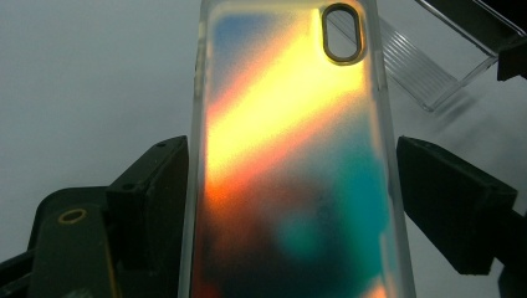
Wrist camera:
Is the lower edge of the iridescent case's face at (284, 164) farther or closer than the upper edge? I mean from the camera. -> closer
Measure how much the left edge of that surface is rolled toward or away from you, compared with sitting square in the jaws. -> 3 degrees away
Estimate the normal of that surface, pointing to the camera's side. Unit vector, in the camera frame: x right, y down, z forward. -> x=-0.06, y=-0.23, z=-0.97
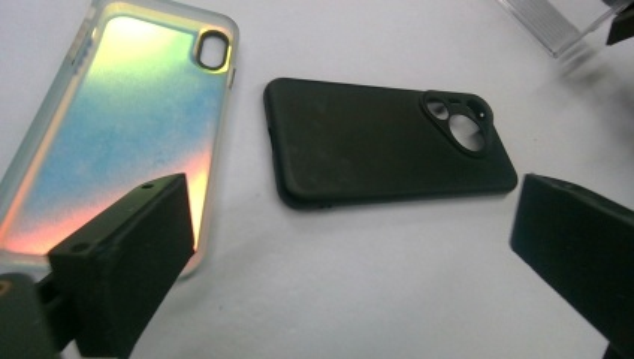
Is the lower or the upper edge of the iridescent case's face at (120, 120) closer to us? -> lower
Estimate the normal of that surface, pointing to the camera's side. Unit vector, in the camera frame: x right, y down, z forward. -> x=0.32, y=-0.42, z=-0.85
